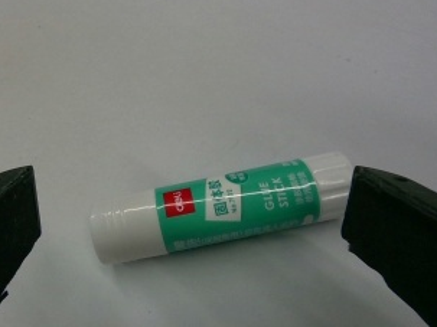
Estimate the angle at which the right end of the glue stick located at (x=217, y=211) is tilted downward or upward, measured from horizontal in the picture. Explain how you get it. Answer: Ends: right (x=356, y=179); left (x=92, y=239)
Result: up by 13°
